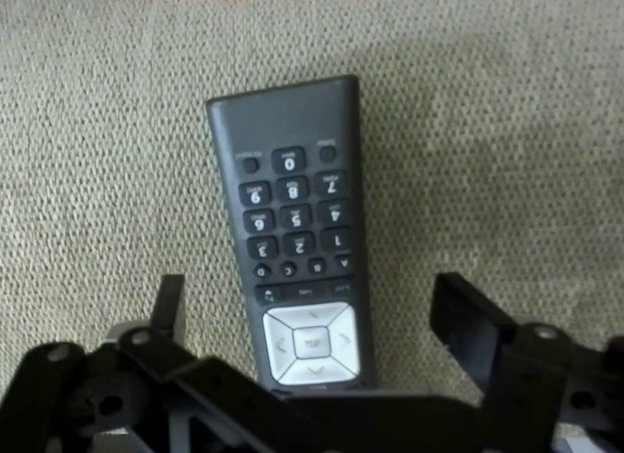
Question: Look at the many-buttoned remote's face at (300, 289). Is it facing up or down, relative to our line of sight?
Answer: Down

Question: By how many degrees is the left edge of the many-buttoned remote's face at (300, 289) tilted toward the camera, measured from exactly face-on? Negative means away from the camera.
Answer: 5

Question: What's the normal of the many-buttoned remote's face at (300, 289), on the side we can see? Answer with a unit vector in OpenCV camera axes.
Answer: [0.11, 0.31, -0.95]

